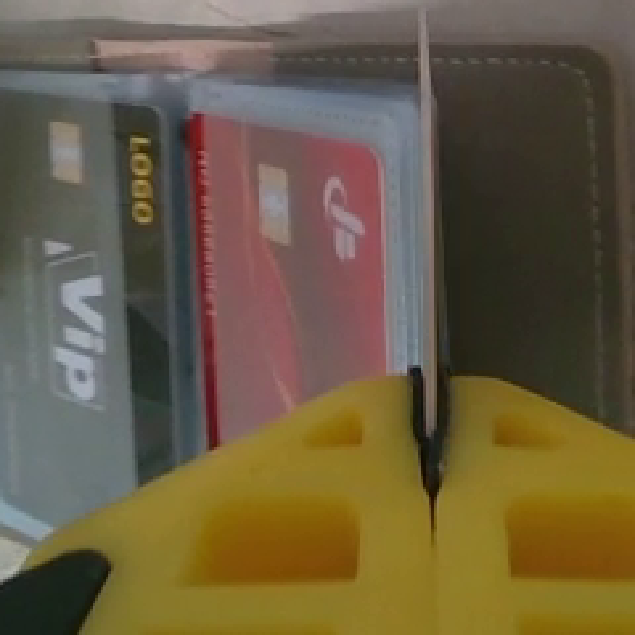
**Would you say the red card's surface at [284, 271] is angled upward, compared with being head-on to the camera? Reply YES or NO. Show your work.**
Normal (right, down, forward): [-0.68, 0.25, -0.69]
Result: NO

